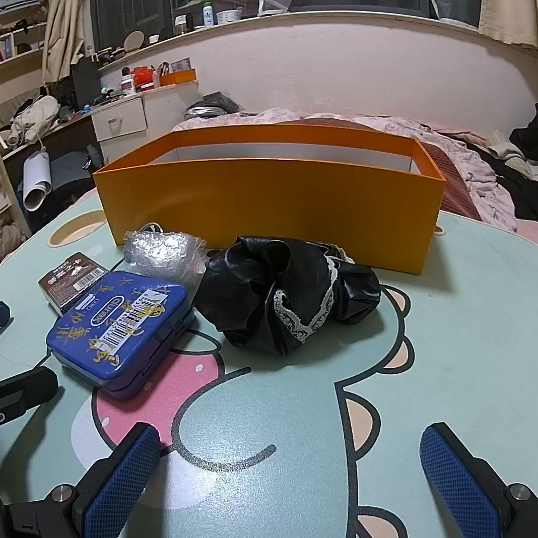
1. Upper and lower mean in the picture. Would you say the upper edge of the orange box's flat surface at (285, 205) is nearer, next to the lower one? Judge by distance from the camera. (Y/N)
Y
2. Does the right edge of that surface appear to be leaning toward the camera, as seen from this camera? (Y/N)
Y
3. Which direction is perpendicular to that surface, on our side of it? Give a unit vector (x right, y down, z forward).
[-0.25, 0.59, -0.77]
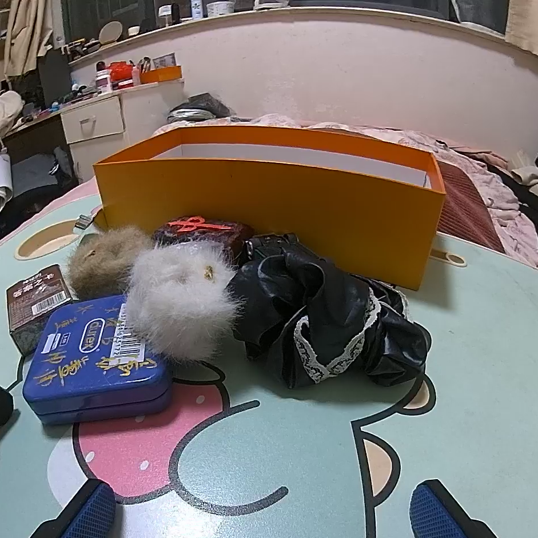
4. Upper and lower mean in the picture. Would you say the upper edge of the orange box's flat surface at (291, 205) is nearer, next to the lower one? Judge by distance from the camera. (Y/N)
Y
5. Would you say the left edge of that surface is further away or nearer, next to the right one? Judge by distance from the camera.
further away
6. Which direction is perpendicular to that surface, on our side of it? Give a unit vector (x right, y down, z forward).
[-0.34, 0.53, -0.77]
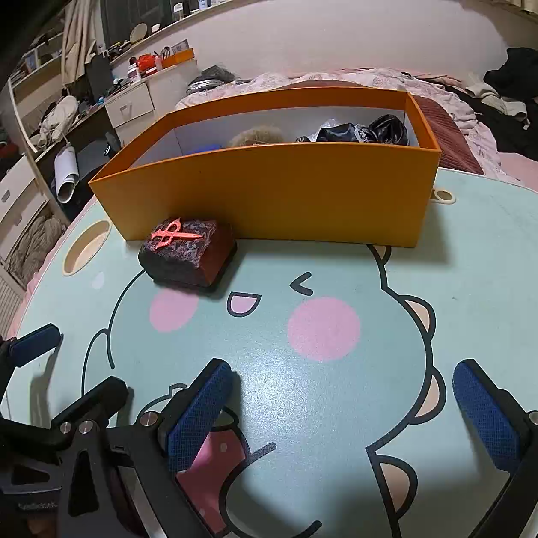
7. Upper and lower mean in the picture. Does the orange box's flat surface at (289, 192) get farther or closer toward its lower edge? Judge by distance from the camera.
farther
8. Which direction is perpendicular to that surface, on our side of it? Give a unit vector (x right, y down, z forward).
[-0.24, 0.81, -0.54]
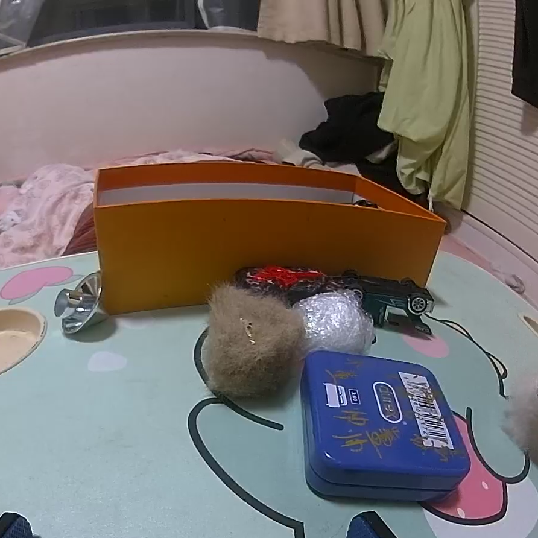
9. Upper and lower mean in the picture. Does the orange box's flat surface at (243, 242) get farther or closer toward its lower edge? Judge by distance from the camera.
farther
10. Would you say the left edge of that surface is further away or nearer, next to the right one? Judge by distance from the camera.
nearer
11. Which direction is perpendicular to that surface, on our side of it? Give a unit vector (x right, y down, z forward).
[0.35, 0.44, -0.83]
